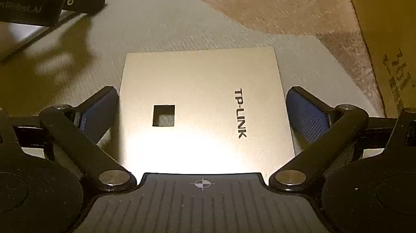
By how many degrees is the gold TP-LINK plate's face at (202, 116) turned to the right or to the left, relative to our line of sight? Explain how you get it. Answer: Normal (right, down, forward): x=-0.01, y=-0.43, z=-0.90
Result: Left by 2°.
